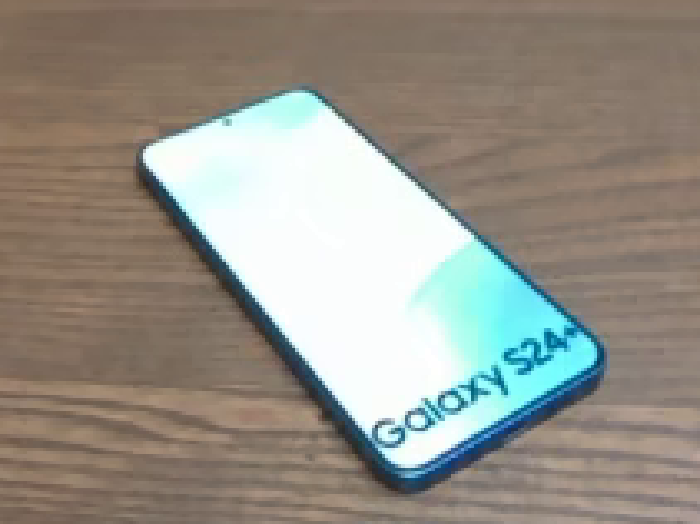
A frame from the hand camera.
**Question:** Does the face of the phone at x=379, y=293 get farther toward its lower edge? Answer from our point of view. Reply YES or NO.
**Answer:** NO

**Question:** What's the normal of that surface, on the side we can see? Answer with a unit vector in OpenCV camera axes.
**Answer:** [0.01, -0.72, -0.70]

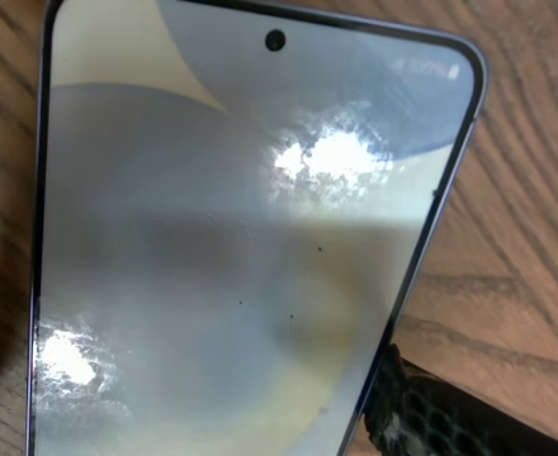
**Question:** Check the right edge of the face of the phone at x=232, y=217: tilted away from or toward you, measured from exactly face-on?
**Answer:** away from me

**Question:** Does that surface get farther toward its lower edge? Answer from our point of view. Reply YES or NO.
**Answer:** YES

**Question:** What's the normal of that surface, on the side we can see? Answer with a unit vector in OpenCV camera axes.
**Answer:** [0.25, 0.33, -0.91]

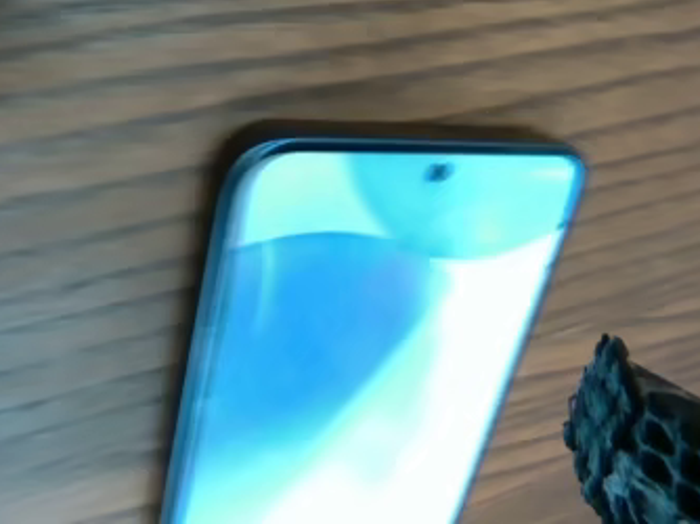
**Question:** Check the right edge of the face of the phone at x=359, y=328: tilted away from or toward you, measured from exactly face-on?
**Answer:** away from me

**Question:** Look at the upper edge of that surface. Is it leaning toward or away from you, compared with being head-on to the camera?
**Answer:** toward me

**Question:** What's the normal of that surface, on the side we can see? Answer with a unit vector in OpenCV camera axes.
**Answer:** [0.50, 0.51, -0.70]

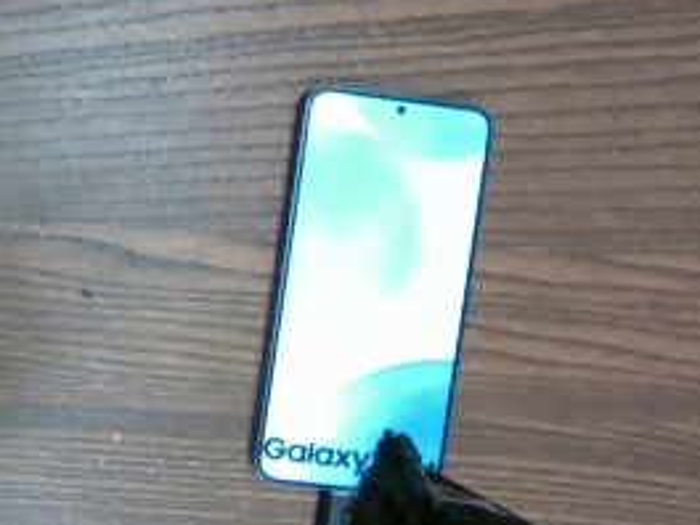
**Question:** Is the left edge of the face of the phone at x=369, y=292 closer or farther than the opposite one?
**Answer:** closer

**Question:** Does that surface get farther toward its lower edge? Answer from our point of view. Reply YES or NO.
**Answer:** YES

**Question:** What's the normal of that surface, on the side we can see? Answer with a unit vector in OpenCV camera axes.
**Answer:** [0.42, 0.11, -0.90]

